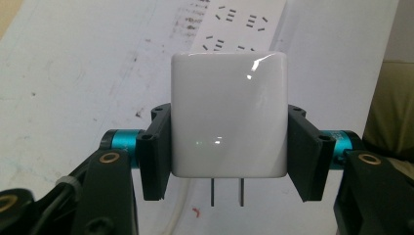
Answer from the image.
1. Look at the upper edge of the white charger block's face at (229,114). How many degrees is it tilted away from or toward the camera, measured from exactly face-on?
2 deg toward
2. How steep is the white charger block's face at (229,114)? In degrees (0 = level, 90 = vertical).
15 deg
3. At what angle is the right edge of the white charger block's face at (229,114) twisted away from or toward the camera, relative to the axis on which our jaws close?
1 deg toward
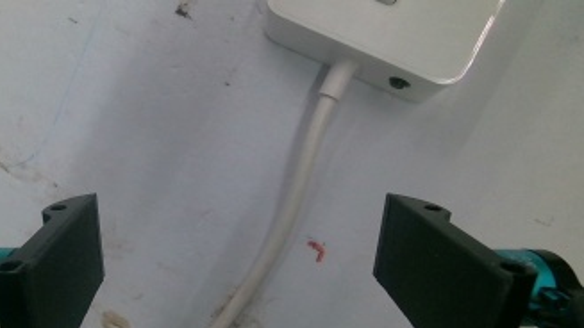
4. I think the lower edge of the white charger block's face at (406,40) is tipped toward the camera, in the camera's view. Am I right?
yes
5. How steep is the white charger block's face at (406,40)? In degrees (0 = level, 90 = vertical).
1 deg
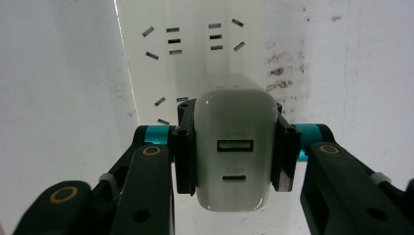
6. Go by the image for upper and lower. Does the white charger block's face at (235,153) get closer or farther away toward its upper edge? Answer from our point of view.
closer
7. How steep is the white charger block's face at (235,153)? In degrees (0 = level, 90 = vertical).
6 deg
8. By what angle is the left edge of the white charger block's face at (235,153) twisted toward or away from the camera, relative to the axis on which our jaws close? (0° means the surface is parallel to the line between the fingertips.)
1 deg toward
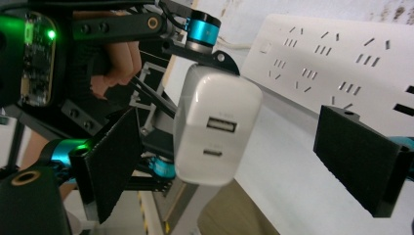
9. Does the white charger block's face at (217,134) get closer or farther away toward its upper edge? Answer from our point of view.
closer
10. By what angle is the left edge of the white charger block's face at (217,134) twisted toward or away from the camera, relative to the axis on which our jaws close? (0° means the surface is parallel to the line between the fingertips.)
5 deg toward
